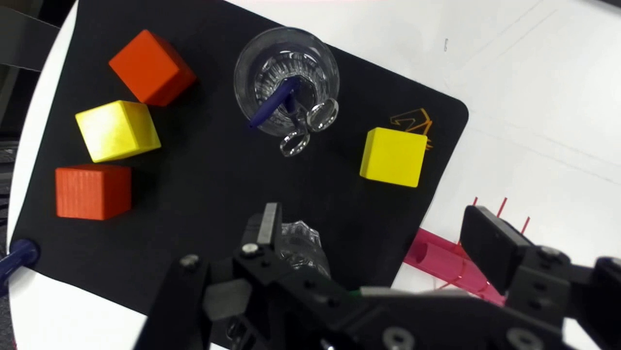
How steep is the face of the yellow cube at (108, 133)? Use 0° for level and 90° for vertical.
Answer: 1°.
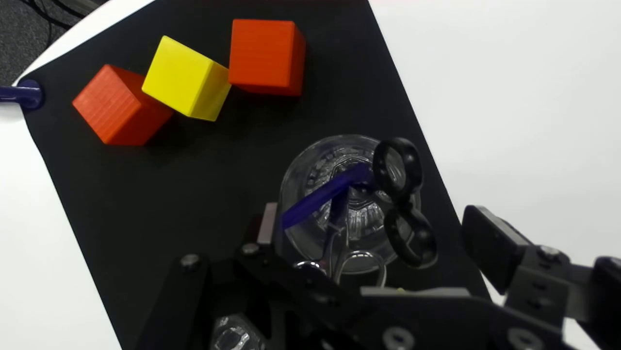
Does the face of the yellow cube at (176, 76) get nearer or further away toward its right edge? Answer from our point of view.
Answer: Nearer.
